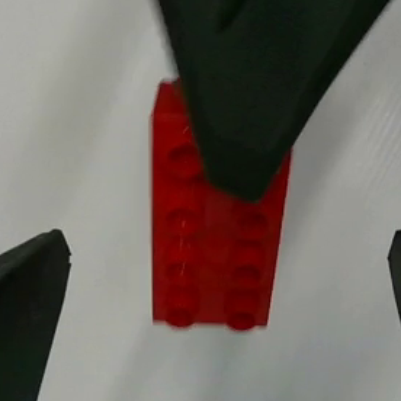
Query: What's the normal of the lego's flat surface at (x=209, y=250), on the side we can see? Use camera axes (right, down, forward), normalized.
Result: [-0.09, 0.46, -0.88]
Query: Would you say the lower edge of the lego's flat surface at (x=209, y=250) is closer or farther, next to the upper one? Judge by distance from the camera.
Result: Farther
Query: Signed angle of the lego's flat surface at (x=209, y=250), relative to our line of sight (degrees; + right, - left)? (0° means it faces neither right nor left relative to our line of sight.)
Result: -5
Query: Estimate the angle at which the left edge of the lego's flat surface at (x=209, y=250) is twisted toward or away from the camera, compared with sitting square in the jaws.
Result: 1 deg away from the camera
